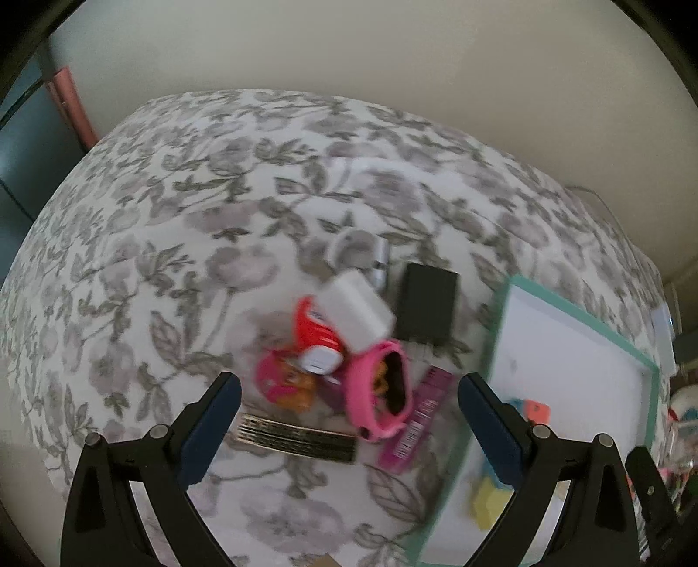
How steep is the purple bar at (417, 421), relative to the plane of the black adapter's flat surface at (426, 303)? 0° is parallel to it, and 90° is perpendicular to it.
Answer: 5°
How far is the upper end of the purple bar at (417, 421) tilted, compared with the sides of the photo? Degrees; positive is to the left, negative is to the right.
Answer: -28
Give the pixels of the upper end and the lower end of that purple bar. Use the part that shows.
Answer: (443, 369) and (388, 472)
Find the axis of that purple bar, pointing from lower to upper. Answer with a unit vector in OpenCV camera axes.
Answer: [0.50, -0.77, 0.39]
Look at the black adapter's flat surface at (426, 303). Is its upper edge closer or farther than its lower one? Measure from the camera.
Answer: farther
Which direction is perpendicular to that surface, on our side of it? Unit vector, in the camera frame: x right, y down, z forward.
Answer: [0.01, -0.36, -0.93]
